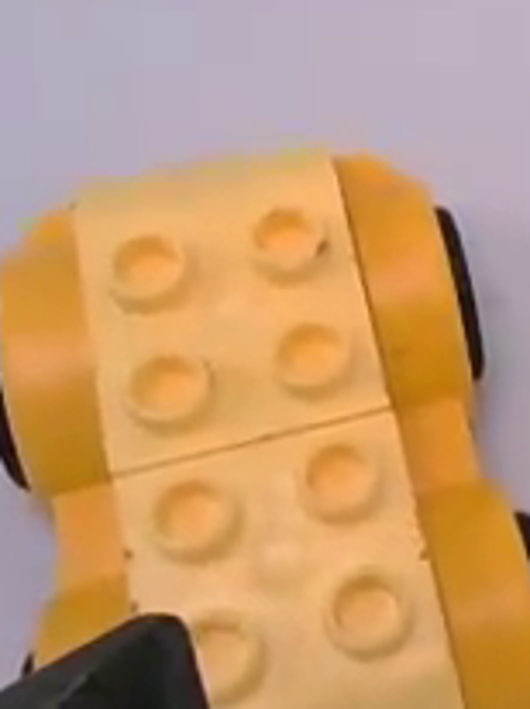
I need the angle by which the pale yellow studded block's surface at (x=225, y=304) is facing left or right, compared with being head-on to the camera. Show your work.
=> Normal (right, down, forward): x=-0.13, y=-0.35, z=-0.93
Result: 9° left
